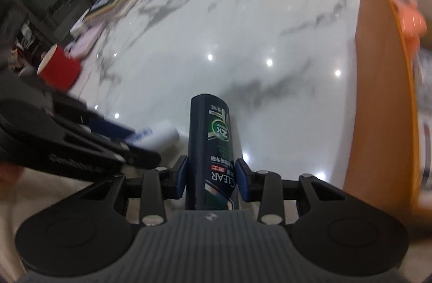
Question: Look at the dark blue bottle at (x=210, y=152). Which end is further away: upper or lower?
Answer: Upper

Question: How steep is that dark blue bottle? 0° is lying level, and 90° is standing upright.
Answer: 10 degrees

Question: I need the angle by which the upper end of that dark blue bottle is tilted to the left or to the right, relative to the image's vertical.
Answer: 1 degree left

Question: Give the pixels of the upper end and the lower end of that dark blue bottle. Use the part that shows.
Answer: (x=209, y=93) and (x=211, y=210)

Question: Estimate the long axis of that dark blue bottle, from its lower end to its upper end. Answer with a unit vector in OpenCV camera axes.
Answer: x=-0.03, y=-0.84, z=0.53

